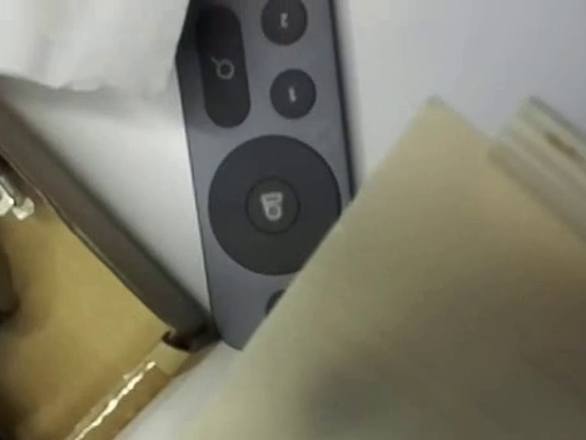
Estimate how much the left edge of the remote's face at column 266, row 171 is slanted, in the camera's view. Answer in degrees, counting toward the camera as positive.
-7

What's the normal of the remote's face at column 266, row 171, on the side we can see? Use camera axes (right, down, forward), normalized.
[-0.10, 0.03, -0.99]

